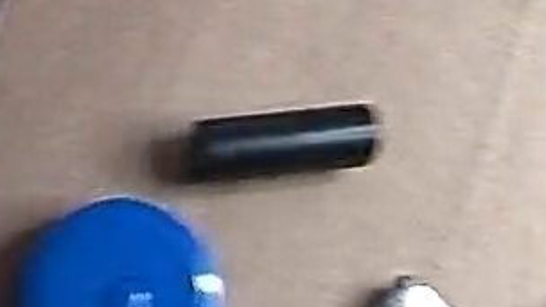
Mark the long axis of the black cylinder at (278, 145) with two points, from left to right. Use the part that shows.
(175, 157) and (381, 131)

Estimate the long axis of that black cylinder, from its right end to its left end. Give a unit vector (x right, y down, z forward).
[-0.90, 0.08, -0.44]

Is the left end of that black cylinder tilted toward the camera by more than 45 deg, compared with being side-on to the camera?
nope

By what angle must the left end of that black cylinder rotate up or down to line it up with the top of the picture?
turn it up by 7 deg

